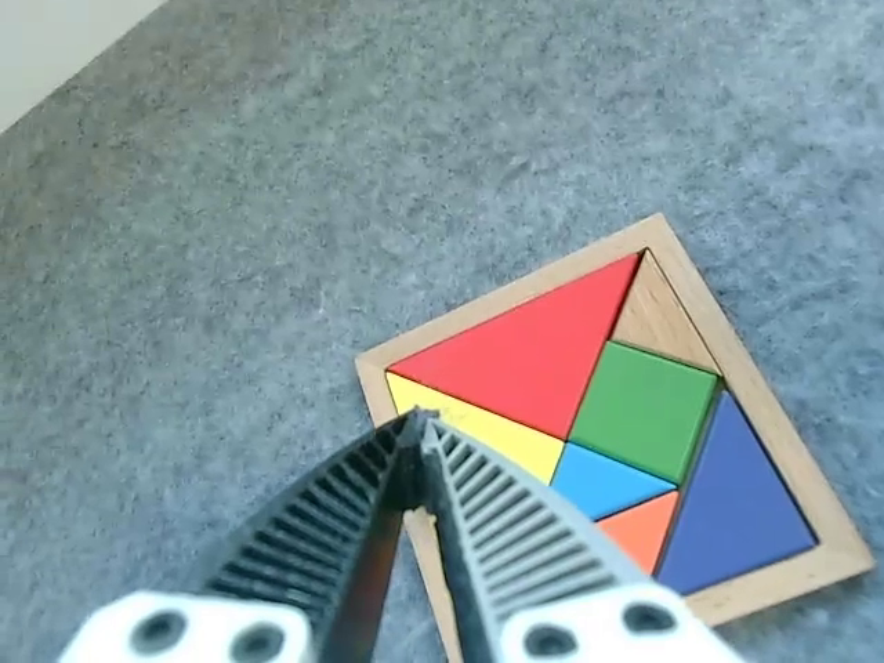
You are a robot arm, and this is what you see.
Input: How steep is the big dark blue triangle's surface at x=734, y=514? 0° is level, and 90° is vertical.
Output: 3°.
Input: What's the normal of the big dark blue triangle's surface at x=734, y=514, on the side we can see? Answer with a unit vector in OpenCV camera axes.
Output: [-0.24, -0.31, -0.92]
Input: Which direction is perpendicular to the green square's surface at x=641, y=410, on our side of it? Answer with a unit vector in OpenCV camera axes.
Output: [-0.26, -0.32, -0.91]
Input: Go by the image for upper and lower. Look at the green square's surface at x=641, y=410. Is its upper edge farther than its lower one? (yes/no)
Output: Yes.
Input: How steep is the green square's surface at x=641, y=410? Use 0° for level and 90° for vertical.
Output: 1°.
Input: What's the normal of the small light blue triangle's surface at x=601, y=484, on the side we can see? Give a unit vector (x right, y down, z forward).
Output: [-0.27, -0.32, -0.91]
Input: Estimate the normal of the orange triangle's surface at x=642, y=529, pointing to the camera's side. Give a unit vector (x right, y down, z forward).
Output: [-0.23, -0.29, -0.93]
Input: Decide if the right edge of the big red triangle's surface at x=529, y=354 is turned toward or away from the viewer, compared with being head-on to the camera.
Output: Toward.
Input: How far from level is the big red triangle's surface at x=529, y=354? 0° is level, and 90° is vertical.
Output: 0°.
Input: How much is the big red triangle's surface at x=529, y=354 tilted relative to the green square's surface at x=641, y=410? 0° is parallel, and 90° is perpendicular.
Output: 1°.
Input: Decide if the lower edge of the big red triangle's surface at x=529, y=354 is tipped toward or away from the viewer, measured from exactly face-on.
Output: Toward.
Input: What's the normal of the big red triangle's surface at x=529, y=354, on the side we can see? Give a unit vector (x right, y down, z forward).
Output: [-0.28, -0.33, -0.90]
